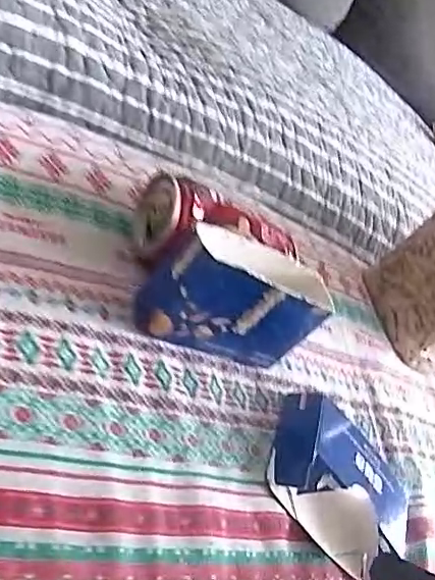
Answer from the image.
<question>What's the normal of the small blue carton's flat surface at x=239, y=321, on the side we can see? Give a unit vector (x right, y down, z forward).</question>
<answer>(0.28, 0.74, -0.60)</answer>
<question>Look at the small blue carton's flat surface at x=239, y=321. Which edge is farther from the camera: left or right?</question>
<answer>the right edge</answer>
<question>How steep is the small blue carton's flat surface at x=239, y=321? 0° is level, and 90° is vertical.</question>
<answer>87 deg</answer>
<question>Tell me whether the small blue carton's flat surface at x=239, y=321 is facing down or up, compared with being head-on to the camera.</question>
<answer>down</answer>
